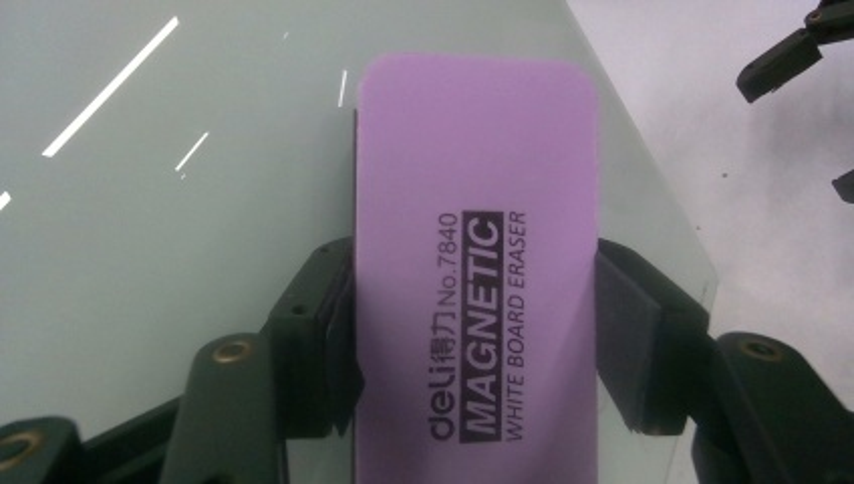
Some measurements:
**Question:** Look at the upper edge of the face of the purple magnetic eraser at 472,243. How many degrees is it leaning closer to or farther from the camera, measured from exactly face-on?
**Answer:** 3° farther

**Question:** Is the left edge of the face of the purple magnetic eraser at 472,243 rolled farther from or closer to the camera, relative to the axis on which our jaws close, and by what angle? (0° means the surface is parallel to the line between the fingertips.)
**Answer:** 2° closer

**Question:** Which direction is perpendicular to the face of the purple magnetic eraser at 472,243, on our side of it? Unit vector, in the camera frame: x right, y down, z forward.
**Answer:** x=0.04, y=-0.06, z=-1.00

